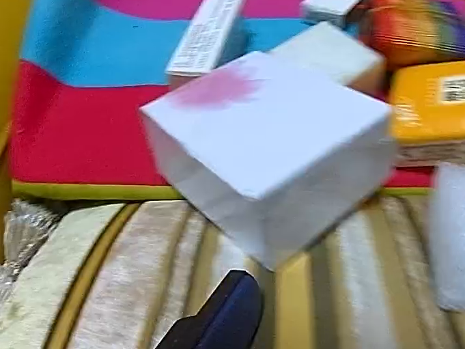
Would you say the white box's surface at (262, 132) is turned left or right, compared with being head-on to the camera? left
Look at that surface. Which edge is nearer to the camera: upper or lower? lower
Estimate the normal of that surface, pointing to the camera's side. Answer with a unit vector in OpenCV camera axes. x=-0.23, y=-0.74, z=-0.64
